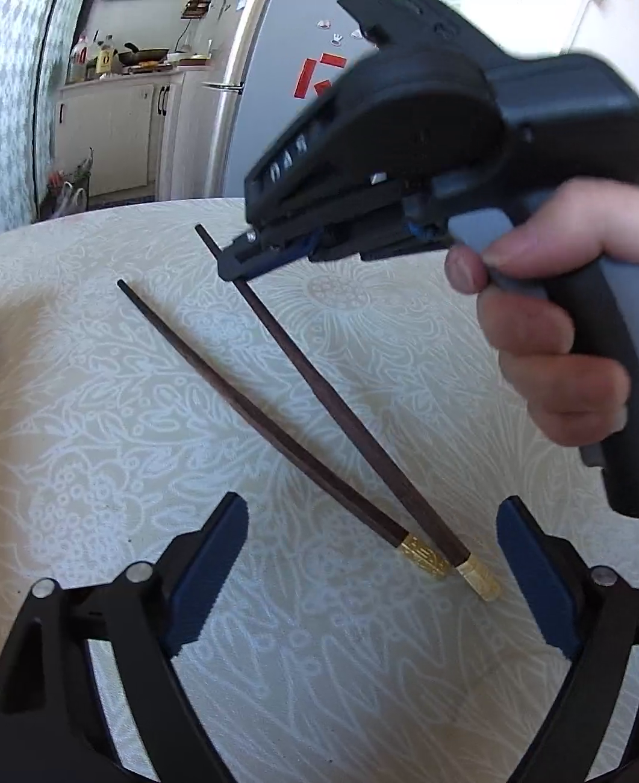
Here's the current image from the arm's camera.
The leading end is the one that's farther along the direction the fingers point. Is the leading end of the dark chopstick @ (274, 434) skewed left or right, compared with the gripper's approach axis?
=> left
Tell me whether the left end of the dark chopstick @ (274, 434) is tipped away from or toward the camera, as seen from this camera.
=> away
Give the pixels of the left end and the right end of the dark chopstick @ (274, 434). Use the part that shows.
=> (118, 280) and (445, 572)
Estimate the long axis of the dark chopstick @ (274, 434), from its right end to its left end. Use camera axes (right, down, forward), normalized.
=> (-0.74, -0.58, 0.36)
